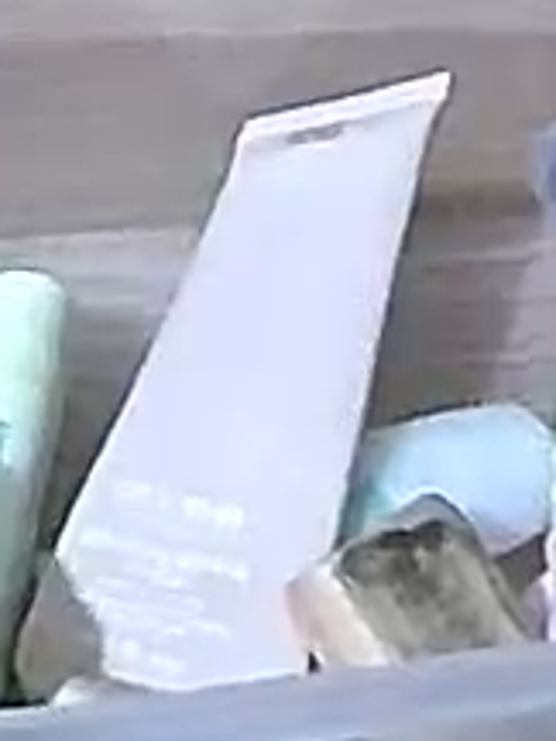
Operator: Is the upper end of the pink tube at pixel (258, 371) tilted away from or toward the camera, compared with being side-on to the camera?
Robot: away
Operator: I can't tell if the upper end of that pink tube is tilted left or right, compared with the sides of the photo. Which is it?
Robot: right
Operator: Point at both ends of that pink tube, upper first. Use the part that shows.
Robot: (380, 50) and (133, 691)
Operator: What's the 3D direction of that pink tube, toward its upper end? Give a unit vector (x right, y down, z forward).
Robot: [0.27, -0.73, 0.63]
